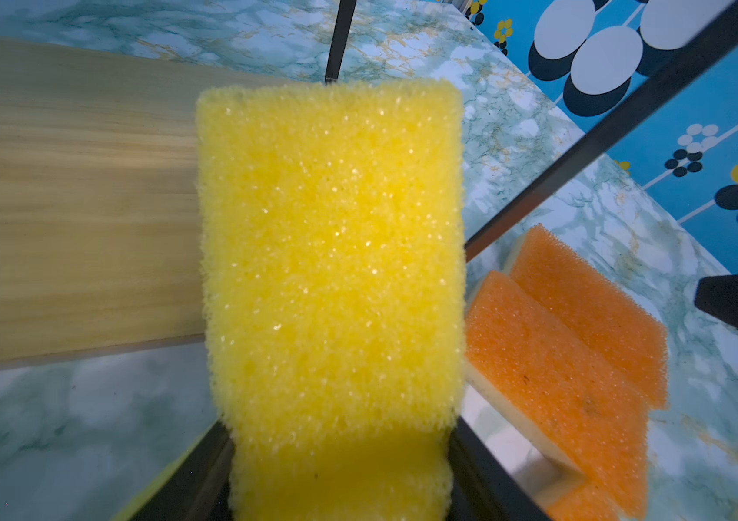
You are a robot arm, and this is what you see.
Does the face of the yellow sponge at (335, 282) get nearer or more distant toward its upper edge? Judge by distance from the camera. nearer
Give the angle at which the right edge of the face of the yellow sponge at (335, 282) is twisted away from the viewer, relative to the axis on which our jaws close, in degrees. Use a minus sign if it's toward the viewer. -1
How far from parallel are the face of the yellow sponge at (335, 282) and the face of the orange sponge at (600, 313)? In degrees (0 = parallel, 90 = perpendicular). 39°
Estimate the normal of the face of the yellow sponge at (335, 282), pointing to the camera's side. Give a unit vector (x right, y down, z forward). [0.09, 0.11, -0.99]
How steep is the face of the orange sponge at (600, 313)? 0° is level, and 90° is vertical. 2°
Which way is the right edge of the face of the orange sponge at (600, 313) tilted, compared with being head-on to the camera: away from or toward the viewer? away
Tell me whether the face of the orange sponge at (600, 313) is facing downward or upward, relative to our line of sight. up
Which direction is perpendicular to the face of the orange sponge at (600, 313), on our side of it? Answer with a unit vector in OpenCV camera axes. [0.35, -0.47, -0.81]
